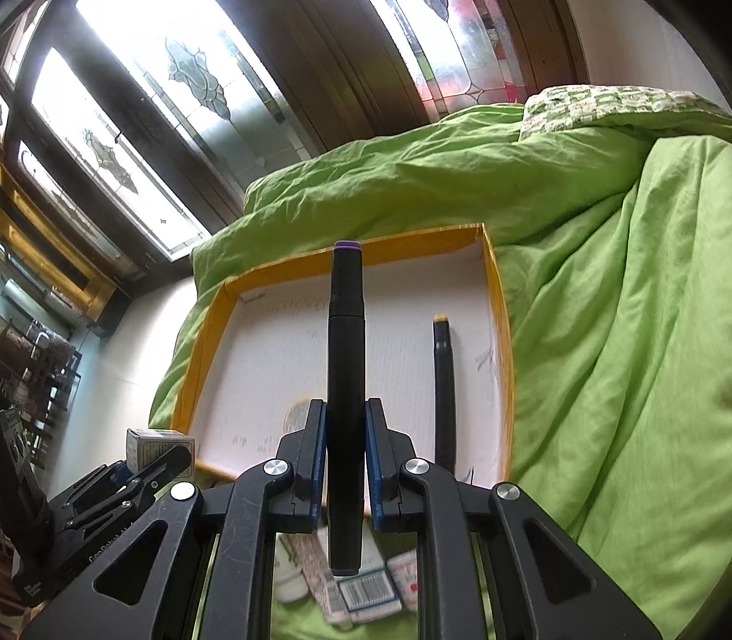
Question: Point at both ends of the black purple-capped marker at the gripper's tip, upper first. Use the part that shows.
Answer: column 347, row 240 and column 344, row 576

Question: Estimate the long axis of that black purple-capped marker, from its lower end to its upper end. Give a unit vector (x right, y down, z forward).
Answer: (-0.01, -0.98, 0.22)

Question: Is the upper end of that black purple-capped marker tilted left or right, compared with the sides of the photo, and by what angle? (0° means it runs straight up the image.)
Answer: right by 1 degree

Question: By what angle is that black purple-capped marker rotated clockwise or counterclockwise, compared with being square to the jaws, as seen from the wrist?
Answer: clockwise by 1 degree

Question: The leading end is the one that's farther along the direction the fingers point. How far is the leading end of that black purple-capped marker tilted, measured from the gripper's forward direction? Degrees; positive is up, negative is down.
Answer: 65

